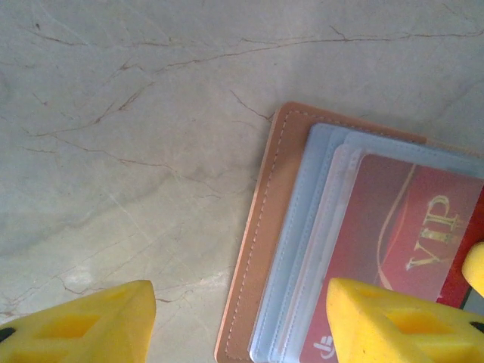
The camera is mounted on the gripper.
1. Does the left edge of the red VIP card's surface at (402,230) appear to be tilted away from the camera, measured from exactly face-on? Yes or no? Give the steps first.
Normal (right, down, forward): x=0.09, y=0.16, z=-0.98
Result: no
